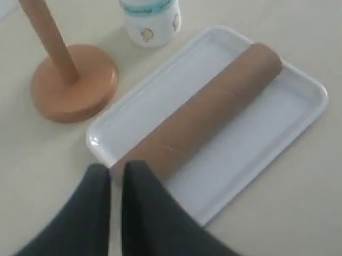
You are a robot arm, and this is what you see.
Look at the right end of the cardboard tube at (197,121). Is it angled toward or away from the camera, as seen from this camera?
away
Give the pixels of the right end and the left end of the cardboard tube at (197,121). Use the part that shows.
(274,52) and (124,187)
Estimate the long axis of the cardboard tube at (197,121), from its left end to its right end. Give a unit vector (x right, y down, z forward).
[0.71, -0.63, 0.33]
